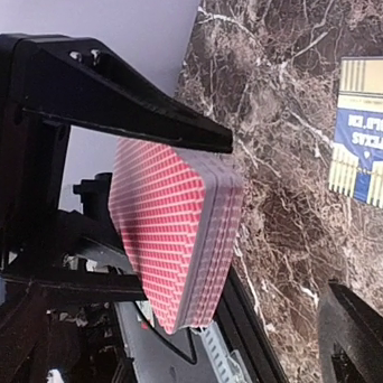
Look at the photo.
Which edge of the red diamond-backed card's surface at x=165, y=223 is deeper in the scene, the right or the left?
The left edge.
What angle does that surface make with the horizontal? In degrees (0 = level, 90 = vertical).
4°.
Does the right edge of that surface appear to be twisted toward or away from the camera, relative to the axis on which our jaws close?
Toward the camera.
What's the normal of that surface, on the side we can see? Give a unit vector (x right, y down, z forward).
(-0.89, 0.03, -0.45)
